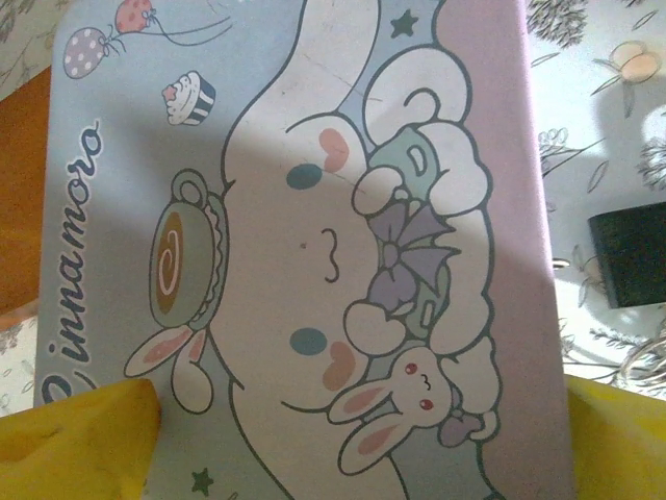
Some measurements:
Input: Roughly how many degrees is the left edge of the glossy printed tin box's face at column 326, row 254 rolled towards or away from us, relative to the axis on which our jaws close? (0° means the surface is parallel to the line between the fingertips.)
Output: away by 20°
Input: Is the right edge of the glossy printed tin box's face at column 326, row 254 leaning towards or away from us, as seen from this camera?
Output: towards
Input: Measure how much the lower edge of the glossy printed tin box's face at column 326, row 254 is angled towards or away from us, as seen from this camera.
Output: towards by 4°
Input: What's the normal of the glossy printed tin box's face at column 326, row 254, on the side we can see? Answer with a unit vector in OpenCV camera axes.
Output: (-0.37, -0.08, -0.93)
